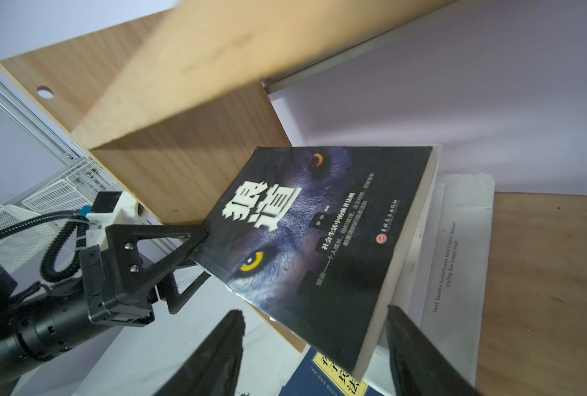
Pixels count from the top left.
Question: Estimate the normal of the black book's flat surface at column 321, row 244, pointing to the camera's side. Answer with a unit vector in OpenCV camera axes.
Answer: [-0.49, -0.57, -0.66]

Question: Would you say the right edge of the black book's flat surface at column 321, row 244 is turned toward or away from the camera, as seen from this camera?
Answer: toward

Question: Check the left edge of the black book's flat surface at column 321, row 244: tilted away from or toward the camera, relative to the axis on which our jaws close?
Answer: away

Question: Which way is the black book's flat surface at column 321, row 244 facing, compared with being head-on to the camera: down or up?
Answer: up

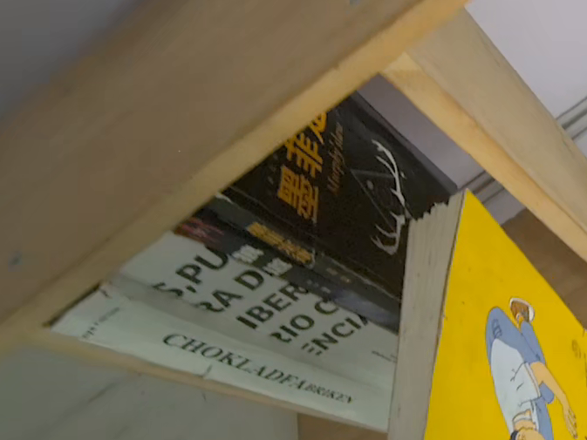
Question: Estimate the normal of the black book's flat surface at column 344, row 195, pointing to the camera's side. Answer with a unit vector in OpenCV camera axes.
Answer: [0.67, -0.43, -0.61]

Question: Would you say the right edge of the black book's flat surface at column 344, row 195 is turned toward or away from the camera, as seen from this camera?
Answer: away

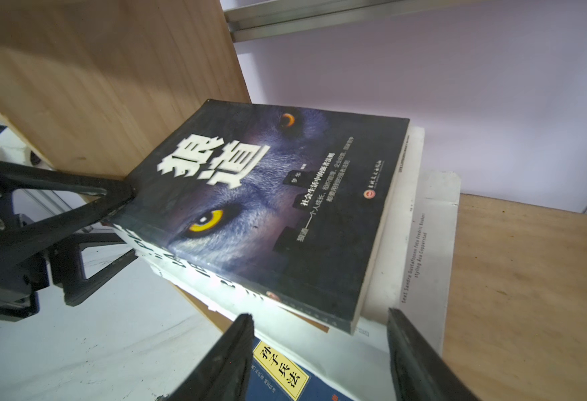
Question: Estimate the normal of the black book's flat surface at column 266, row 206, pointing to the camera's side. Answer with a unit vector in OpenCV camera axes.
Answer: [-0.24, -0.61, -0.76]

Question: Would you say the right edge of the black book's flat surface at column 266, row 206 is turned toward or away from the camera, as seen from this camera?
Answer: toward

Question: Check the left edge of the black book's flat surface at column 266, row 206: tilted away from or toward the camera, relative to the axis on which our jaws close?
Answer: away

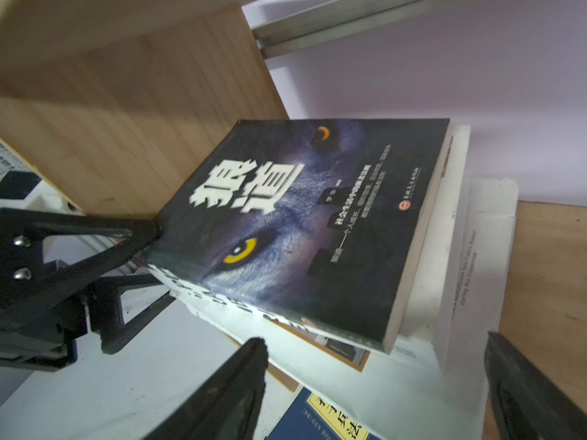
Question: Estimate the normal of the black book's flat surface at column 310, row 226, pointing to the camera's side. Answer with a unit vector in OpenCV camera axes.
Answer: [-0.48, -0.57, -0.67]

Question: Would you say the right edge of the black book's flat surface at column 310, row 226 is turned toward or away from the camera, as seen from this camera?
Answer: toward

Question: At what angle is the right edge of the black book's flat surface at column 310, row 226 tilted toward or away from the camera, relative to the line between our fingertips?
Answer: 16 deg toward

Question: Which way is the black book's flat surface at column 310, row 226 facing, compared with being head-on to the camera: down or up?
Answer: up

